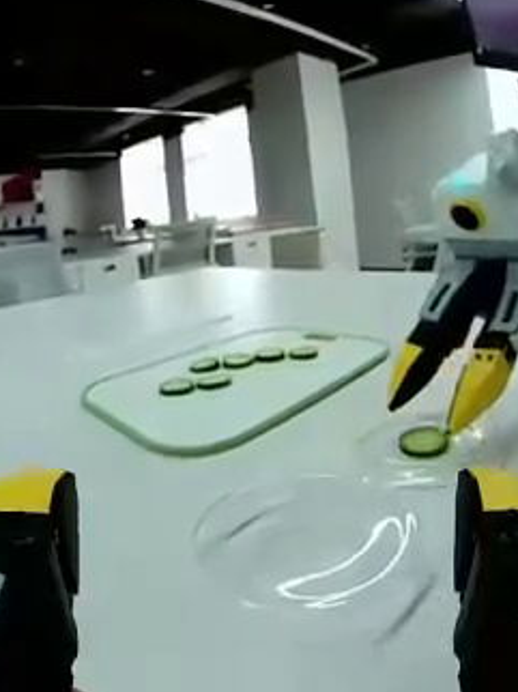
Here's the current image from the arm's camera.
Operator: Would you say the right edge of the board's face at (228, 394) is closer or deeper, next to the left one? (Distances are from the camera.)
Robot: Closer.
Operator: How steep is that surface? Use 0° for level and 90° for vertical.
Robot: 0 deg.
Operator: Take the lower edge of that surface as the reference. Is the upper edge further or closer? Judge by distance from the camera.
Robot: Further.
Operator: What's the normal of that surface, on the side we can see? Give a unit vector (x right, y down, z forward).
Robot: [-0.09, -0.95, -0.28]
